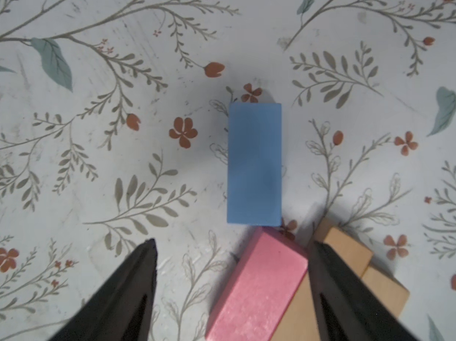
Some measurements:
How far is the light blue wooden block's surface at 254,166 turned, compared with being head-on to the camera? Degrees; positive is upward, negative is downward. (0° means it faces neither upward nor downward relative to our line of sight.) -8
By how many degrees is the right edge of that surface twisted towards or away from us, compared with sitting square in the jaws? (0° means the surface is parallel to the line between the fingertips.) 2 degrees towards us
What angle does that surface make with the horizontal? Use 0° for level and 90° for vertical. 1 degree
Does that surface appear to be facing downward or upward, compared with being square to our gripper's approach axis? upward
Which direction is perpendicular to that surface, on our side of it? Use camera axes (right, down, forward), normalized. x=-0.07, y=0.16, z=-0.98
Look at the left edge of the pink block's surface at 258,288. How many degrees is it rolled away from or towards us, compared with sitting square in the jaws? 1 degree away from us
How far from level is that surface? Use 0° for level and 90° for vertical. 2 degrees
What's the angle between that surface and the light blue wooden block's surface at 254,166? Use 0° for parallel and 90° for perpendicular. 1 degree
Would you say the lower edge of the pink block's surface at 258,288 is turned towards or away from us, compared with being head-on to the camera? away from us
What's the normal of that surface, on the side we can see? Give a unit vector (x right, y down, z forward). x=-0.06, y=0.17, z=-0.98
